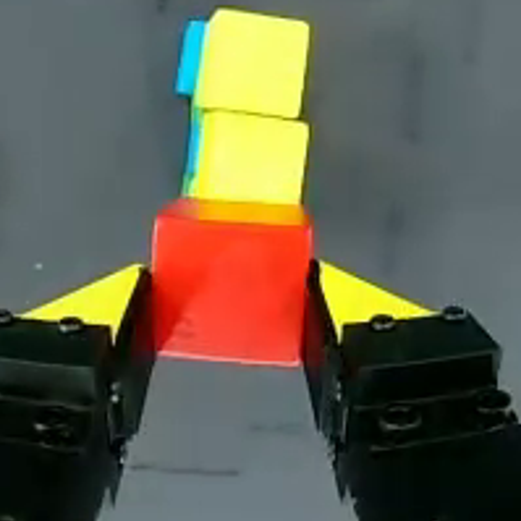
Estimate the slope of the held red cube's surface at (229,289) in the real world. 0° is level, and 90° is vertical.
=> 9°
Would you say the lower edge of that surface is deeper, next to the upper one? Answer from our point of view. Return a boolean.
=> True
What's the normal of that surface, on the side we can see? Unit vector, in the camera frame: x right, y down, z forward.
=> [0.05, 0.20, -0.98]
